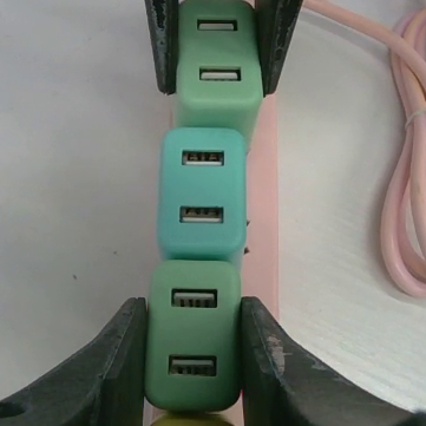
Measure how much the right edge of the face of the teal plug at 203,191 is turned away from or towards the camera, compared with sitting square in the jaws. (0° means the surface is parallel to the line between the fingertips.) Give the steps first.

Normal (right, down, forward): (0.02, -0.36, -0.93)
Line between the fingertips: (1.00, -0.01, 0.03)
Result: 0°

